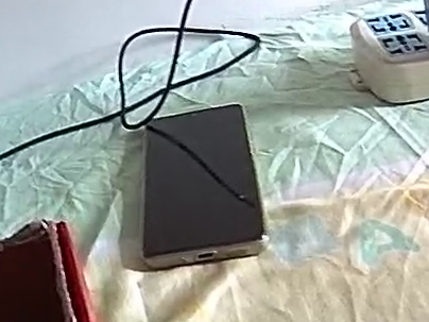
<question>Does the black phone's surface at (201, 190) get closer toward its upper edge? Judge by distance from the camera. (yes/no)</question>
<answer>No.</answer>
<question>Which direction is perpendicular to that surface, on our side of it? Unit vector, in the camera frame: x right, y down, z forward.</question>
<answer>(-0.17, -0.84, -0.52)</answer>
